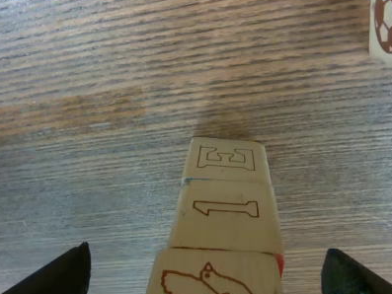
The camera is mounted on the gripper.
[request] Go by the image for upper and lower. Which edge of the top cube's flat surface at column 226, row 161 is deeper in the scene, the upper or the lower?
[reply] Upper.
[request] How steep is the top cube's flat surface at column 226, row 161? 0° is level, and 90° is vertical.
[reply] 90°.
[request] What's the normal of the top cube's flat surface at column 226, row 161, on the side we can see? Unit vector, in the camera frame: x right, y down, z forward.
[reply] [0.06, -0.88, -0.48]
